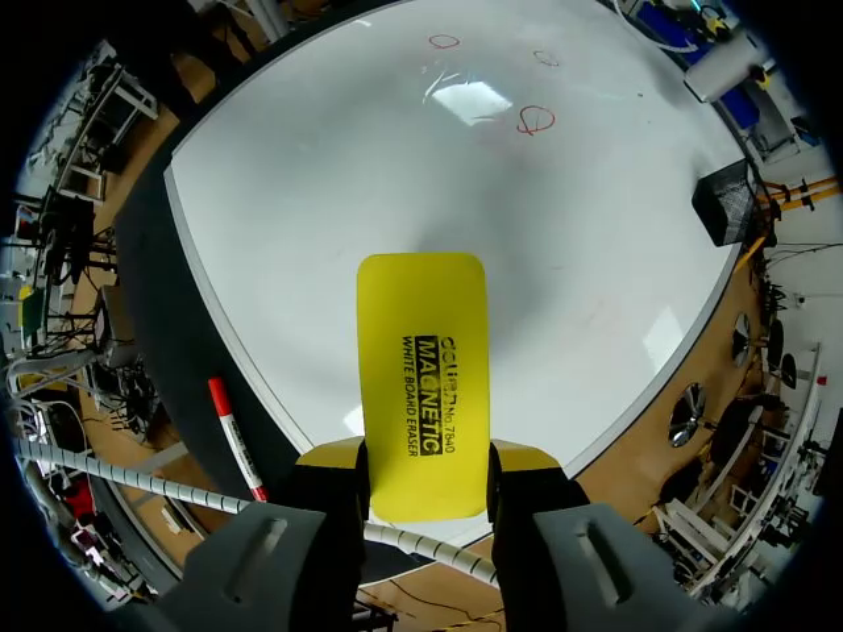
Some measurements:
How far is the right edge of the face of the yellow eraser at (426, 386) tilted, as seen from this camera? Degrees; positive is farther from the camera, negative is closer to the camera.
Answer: 3
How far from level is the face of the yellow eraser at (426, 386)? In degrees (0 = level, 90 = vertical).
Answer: 11 deg.
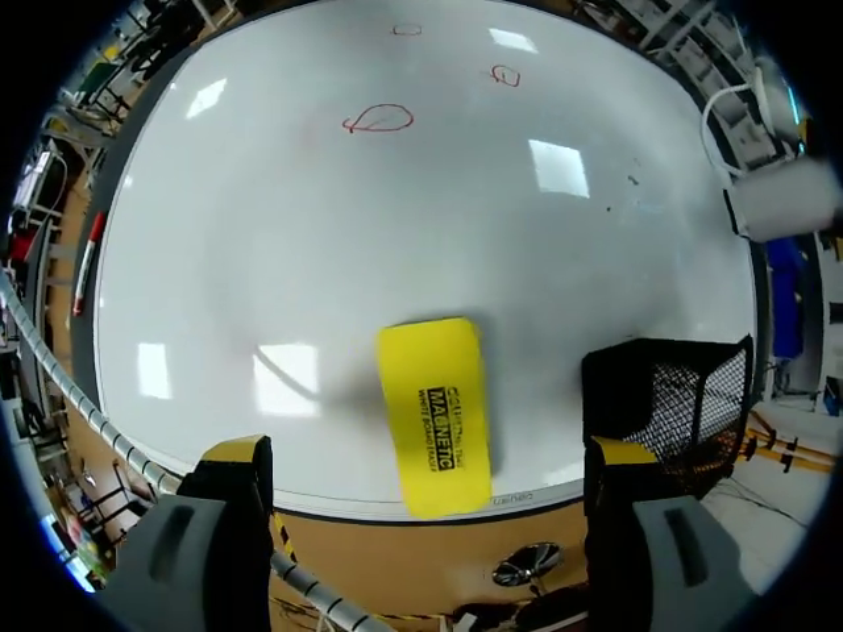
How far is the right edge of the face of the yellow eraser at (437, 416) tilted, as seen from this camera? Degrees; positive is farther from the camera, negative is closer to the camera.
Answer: 4
